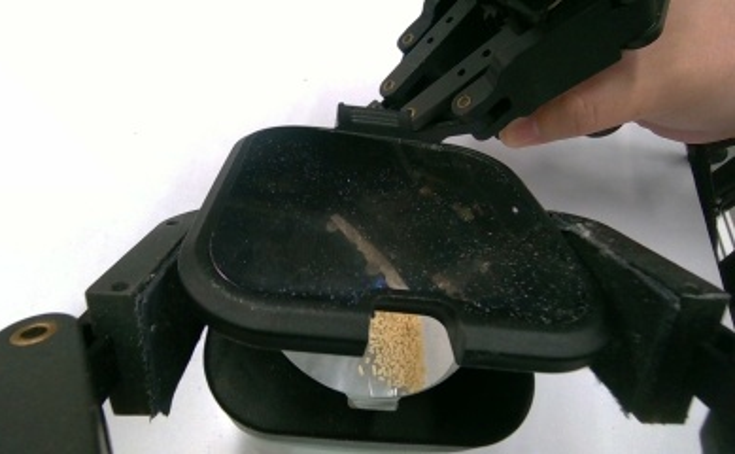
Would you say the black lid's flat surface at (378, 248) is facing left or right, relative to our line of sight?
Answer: right
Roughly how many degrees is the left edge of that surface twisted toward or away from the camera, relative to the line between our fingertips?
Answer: toward the camera by 6 degrees
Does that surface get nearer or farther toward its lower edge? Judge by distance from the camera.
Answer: nearer
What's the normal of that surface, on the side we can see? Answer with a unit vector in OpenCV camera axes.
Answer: x=0.15, y=-0.71, z=-0.69
